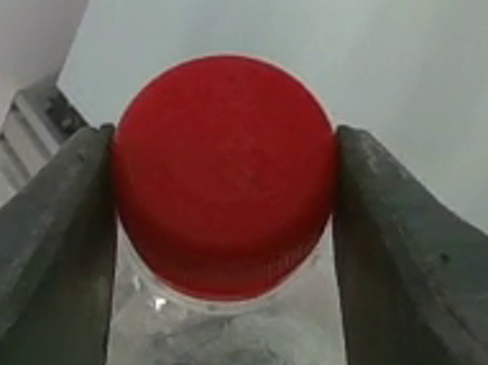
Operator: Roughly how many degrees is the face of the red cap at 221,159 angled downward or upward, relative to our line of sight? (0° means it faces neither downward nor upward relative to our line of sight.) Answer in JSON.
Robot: {"direction": "up", "degrees": 19}
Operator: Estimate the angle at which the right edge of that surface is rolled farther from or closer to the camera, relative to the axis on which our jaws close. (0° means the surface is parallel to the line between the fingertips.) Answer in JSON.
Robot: {"direction": "farther", "degrees": 1}
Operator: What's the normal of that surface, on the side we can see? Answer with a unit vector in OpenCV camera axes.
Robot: [0.01, -0.31, -0.95]
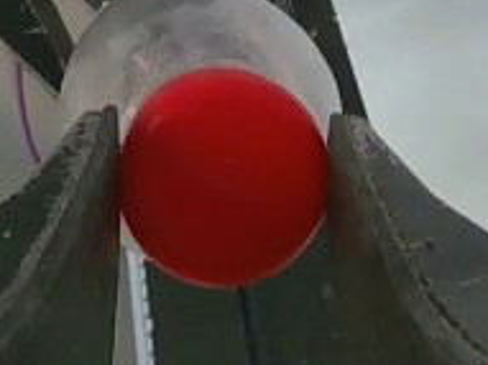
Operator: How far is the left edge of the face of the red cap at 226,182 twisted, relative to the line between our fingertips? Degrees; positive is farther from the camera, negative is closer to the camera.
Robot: -6
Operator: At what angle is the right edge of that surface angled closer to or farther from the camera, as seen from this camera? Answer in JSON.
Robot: {"direction": "farther", "degrees": 5}
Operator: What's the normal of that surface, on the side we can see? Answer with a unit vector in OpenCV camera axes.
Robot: [0.10, 0.26, -0.96]
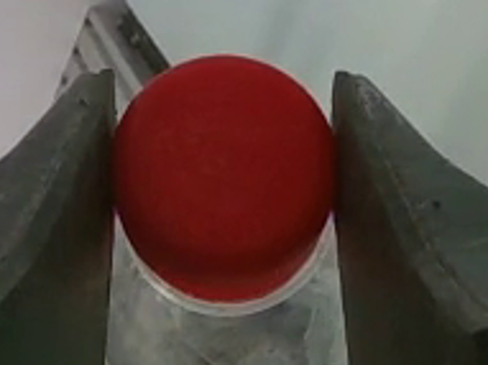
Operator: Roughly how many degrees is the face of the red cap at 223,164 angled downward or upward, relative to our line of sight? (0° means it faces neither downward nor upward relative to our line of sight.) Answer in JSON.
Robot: {"direction": "up", "degrees": 9}
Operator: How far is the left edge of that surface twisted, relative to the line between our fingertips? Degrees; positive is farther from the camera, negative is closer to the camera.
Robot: 0
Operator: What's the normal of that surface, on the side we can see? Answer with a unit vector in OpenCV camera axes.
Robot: [-0.01, -0.15, -0.99]
